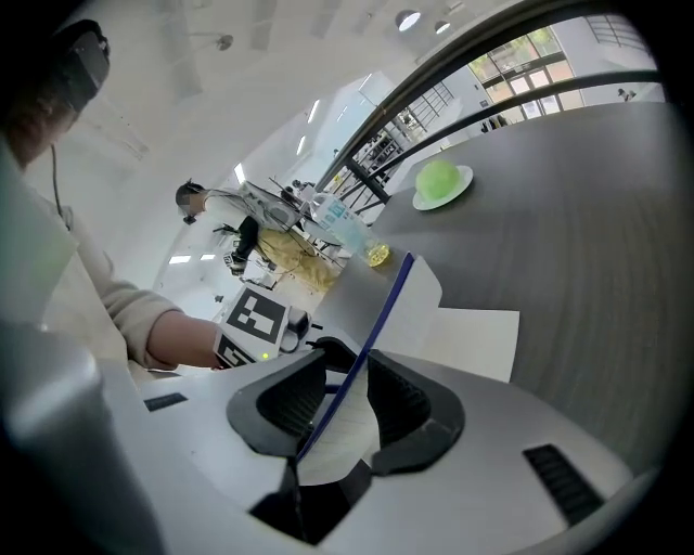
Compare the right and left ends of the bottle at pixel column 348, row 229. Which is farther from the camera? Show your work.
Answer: Ends: left column 311, row 198; right column 384, row 261
Axis, right to left (right, down, forward): x=-0.74, y=-0.52, z=-0.43
Result: right
